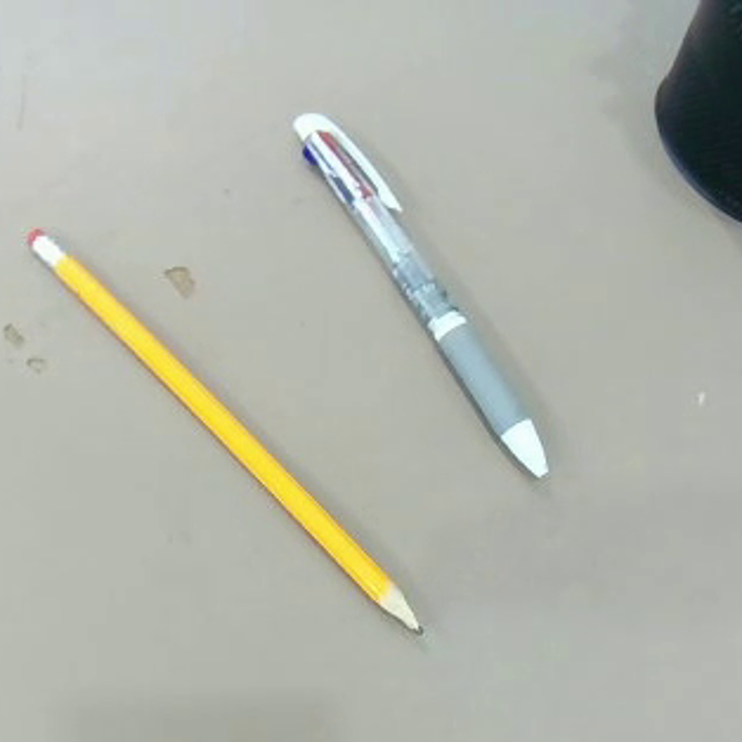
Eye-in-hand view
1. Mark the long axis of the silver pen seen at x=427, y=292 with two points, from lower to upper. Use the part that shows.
x=537, y=478 and x=305, y=112
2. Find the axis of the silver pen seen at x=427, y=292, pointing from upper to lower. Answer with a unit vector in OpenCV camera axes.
x=0.47, y=0.82, z=-0.32
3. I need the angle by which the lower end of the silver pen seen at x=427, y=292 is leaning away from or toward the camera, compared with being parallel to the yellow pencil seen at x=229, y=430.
Toward the camera by 6°.
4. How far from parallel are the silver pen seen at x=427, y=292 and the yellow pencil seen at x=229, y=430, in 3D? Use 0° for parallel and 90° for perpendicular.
16°.
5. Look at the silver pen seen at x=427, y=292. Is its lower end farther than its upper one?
No.
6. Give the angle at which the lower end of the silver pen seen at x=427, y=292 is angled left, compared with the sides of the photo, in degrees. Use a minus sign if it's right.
-32
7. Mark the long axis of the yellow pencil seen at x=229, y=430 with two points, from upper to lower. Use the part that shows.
x=31, y=233 and x=421, y=632
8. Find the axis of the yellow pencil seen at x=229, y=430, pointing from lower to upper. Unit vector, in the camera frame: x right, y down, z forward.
x=-0.70, y=-0.67, z=0.26
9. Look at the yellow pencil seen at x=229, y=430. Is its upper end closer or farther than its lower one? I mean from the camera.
Farther.
